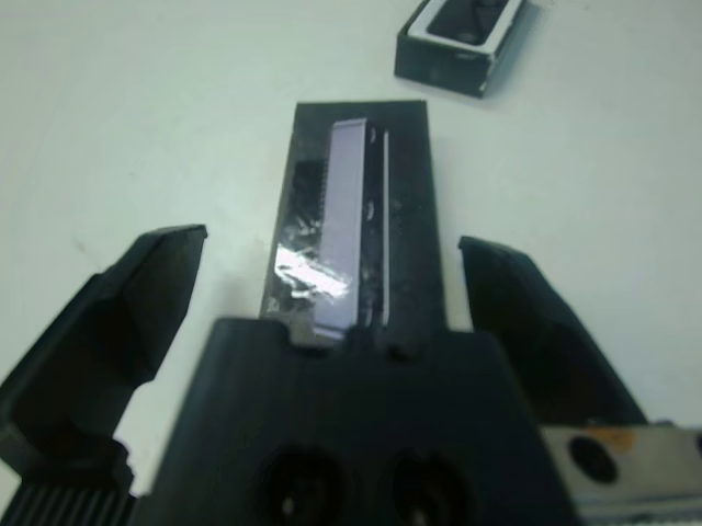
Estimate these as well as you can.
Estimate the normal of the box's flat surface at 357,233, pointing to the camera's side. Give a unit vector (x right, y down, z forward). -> x=-0.02, y=-0.46, z=-0.89
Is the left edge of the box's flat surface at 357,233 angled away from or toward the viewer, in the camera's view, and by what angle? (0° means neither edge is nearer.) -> 0 deg
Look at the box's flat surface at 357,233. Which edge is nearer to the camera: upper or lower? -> lower
